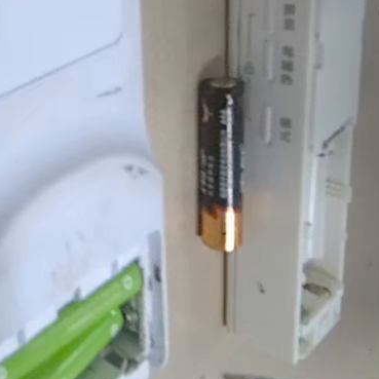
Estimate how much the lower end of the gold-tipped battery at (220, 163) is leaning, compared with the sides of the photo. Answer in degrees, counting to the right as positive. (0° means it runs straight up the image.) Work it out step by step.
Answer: Ends: lower (220, 251); upper (220, 77)
Result: 0
